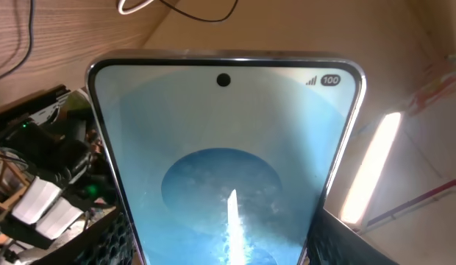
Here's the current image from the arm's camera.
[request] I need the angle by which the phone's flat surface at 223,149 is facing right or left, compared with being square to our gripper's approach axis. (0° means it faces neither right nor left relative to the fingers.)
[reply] left by 2 deg
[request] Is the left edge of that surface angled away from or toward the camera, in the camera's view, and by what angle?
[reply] away from the camera by 2 deg
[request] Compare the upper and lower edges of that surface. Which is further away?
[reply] the lower edge
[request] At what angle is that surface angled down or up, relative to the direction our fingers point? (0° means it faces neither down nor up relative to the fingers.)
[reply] down by 4 deg
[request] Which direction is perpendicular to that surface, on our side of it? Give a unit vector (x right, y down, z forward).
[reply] [-0.01, 0.49, -0.87]
